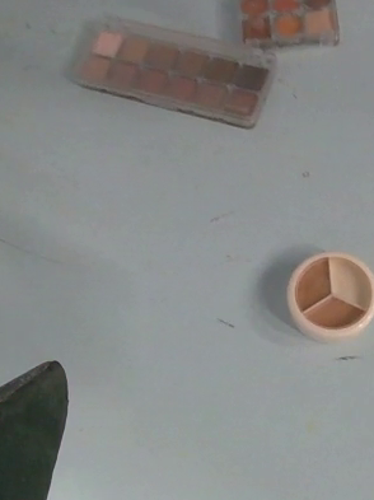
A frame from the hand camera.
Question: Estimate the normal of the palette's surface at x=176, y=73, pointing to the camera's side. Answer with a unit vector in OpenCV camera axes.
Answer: (-0.19, -0.39, -0.90)

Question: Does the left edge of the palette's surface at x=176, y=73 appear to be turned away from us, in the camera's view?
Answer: Yes

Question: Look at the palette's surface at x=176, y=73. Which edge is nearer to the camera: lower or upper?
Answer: The lower edge

